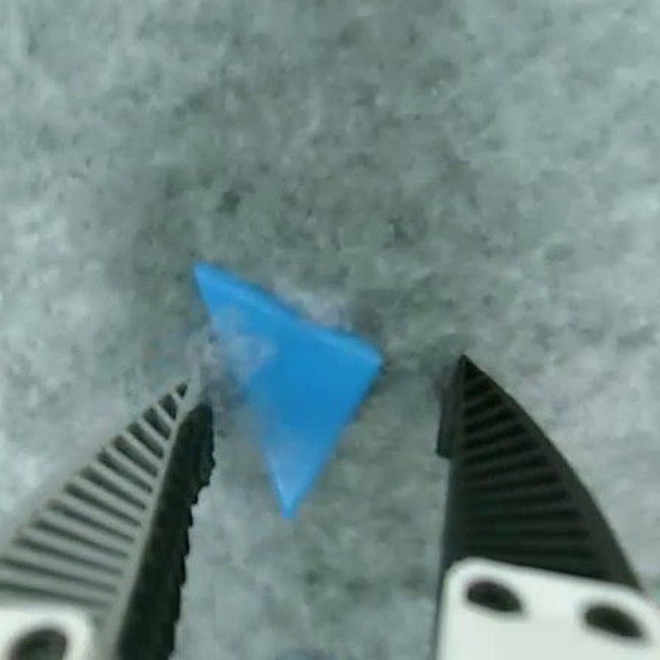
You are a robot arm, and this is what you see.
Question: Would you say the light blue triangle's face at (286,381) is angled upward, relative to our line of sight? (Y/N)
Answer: N

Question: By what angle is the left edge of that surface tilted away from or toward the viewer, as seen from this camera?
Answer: 4° away.

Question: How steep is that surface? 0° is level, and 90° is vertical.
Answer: 5°.

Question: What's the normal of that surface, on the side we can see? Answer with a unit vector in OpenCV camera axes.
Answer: [-0.01, 0.27, -0.96]

